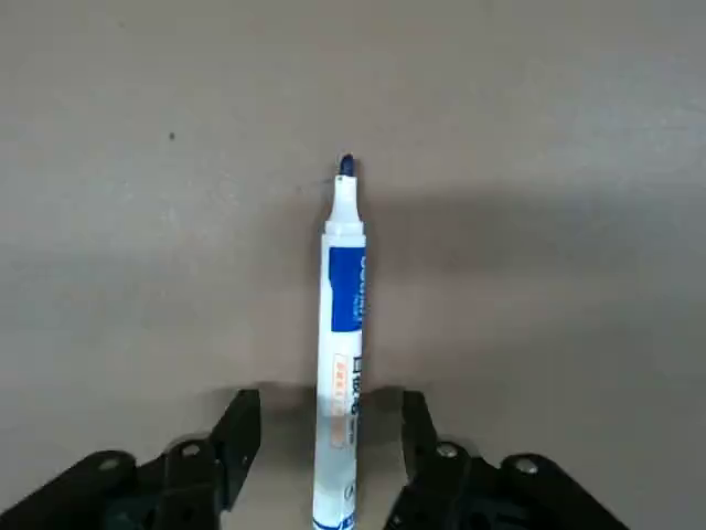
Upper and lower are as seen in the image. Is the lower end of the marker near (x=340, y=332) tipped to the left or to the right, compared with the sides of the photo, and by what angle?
2 degrees to the left

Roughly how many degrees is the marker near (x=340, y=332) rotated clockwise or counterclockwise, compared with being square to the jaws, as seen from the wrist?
3 degrees clockwise

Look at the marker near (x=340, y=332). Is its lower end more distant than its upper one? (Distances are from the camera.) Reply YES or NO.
YES

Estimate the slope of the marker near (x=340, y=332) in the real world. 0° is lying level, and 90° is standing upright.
1 degree

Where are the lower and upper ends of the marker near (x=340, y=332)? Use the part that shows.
(x=333, y=529) and (x=347, y=155)

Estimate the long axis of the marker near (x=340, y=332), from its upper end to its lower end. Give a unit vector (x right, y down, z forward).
x=-0.04, y=1.00, z=0.08

